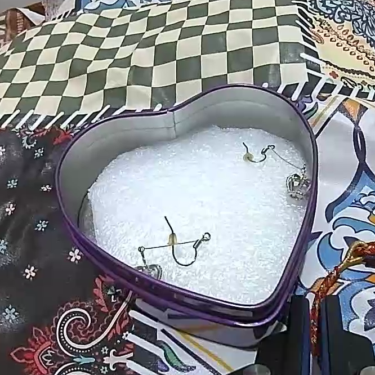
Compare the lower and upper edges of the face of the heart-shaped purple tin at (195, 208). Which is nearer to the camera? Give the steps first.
Normal (right, down, forward): (-0.15, -0.70, -0.70)
Result: lower
